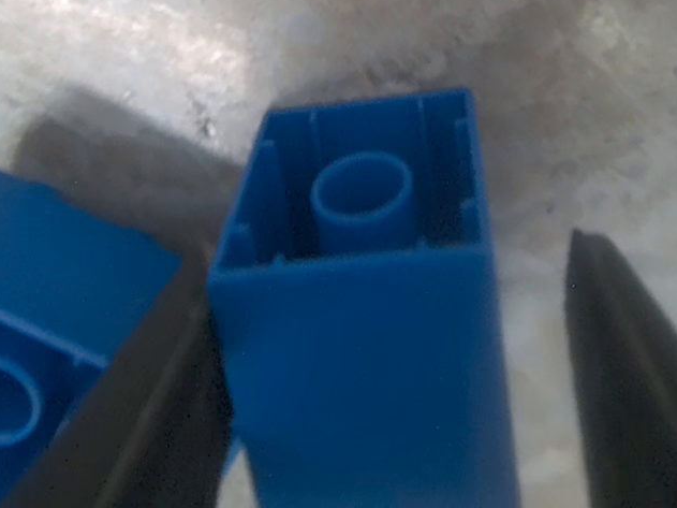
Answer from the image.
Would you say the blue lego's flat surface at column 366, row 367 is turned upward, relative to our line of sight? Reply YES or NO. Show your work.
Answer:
Normal (right, down, forward): [-0.09, 0.61, -0.79]
Result: NO
